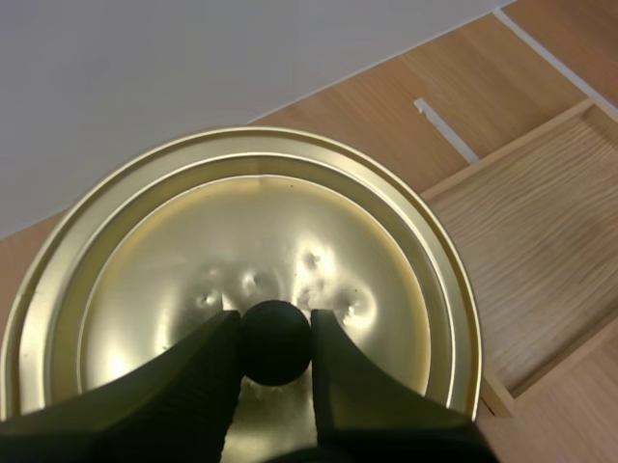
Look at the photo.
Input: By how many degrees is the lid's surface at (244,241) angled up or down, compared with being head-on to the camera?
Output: 11 degrees up
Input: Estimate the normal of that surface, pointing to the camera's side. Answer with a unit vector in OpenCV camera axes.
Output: (0.12, -0.22, -0.97)
